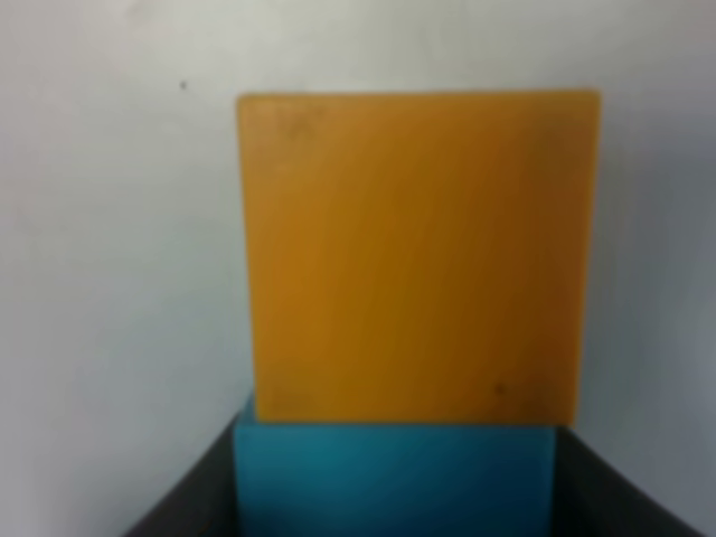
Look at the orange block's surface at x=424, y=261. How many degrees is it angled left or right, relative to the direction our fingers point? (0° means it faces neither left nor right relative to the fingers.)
left by 2 deg
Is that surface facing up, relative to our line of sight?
no
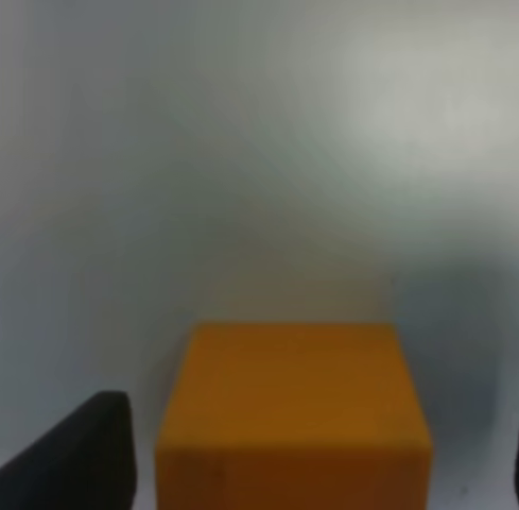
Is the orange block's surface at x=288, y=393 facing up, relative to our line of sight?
yes
